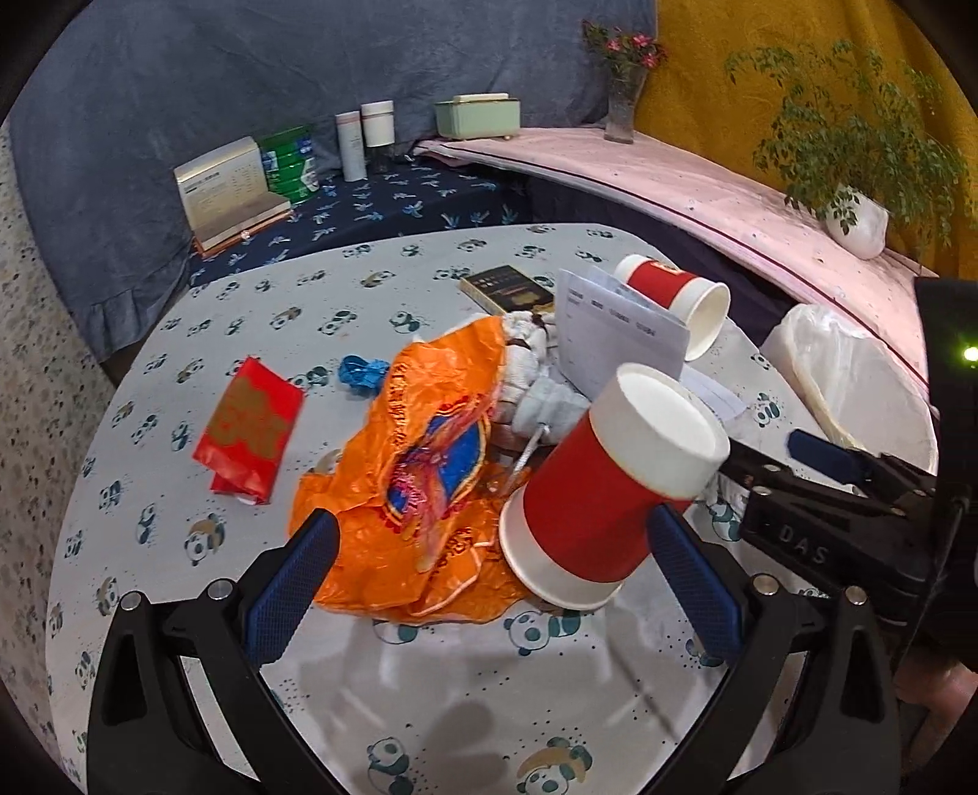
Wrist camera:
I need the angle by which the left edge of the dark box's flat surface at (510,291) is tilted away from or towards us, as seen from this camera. towards by 4°
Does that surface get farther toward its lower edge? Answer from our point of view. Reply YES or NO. NO
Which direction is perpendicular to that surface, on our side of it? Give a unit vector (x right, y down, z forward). x=0.00, y=-0.68, z=-0.73
